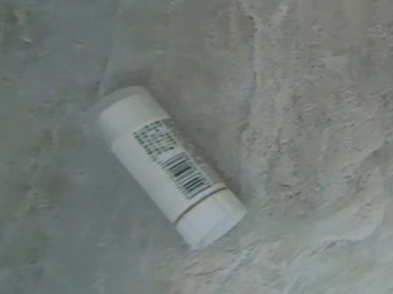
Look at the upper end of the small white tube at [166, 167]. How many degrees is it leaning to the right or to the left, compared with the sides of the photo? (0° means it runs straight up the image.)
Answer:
40° to the left.
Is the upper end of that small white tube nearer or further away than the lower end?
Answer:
Further away.
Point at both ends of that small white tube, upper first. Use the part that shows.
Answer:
[107, 96] and [223, 235]
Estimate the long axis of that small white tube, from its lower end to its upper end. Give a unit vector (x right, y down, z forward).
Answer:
[-0.55, -0.76, 0.35]
